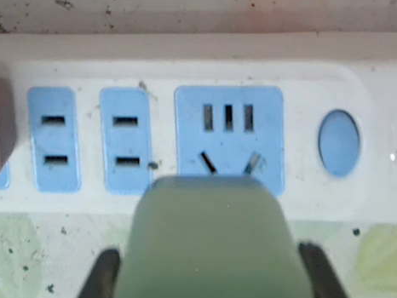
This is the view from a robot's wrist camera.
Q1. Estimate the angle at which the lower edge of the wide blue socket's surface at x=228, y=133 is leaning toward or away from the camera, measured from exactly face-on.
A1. 25° away

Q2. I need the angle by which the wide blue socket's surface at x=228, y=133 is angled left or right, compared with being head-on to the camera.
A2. 5° left

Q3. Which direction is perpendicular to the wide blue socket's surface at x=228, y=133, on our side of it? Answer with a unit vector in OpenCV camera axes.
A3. x=-0.13, y=0.44, z=-0.89

